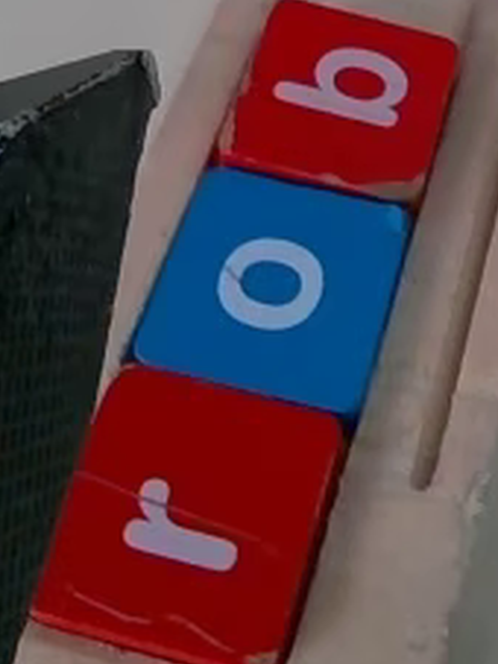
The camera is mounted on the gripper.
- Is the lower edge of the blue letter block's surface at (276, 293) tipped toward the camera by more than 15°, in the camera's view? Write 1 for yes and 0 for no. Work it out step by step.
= Normal (right, down, forward): (-0.03, -0.39, -0.92)
Result: 1
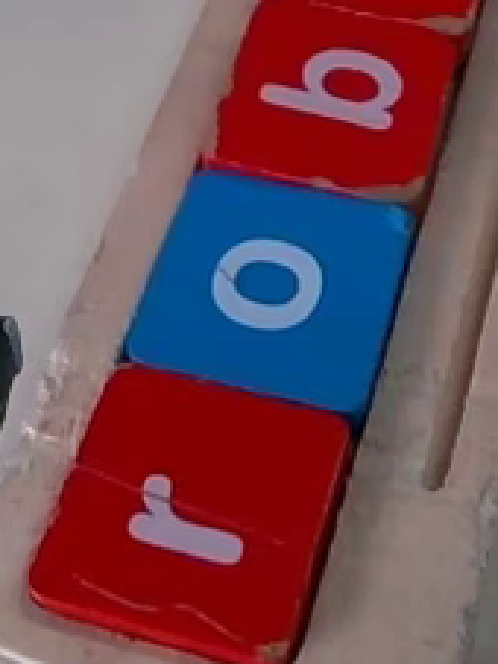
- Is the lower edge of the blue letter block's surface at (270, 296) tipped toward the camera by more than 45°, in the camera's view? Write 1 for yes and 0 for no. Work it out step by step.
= Normal (right, down, forward): (-0.02, -0.47, -0.88)
Result: 0
